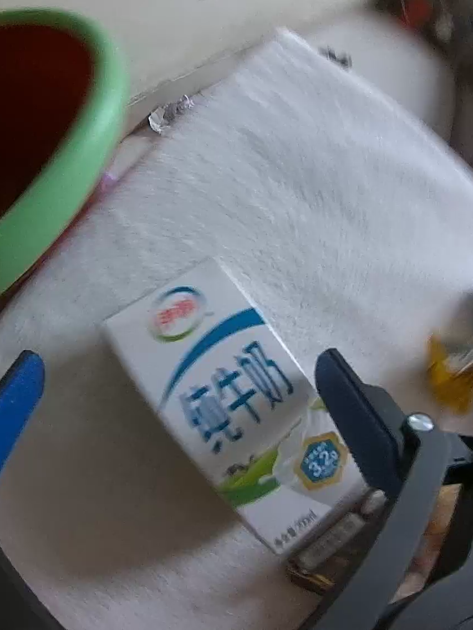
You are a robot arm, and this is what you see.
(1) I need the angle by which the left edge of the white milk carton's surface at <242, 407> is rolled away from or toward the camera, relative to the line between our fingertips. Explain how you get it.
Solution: Normal (right, down, forward): (0.28, -0.24, -0.93)
Line between the fingertips: (0.98, -0.01, 0.18)
Result: Toward the camera by 6 degrees.
